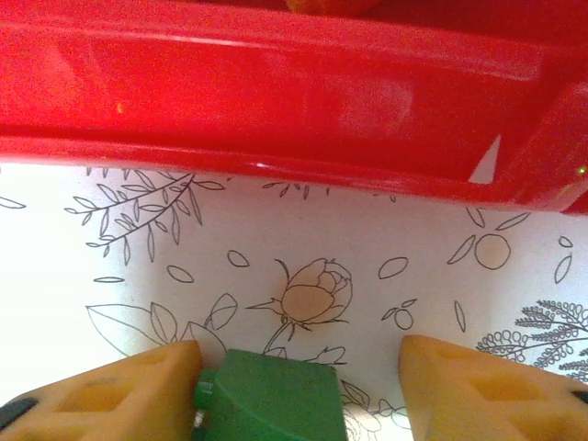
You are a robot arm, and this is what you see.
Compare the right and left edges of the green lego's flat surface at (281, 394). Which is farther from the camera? right
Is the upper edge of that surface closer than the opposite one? no
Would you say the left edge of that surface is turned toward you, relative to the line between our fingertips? yes
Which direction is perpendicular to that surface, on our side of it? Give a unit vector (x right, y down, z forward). [0.14, -0.99, -0.08]
